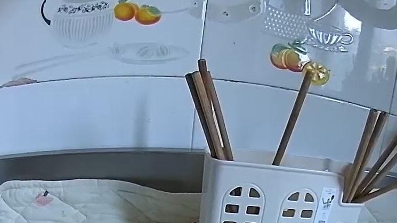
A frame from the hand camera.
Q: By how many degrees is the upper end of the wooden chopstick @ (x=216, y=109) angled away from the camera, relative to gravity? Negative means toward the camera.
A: -17
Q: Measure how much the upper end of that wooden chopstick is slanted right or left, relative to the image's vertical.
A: 16 degrees left.
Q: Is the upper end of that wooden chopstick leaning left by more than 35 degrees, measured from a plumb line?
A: No.
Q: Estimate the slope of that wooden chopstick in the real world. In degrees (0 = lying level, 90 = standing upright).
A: 64 degrees.
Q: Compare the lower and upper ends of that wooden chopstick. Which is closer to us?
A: Upper.
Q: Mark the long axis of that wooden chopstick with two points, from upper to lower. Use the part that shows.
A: (x=201, y=58) and (x=231, y=160)
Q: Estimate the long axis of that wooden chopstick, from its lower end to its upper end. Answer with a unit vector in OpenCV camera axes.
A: x=-0.28, y=-0.89, z=-0.35
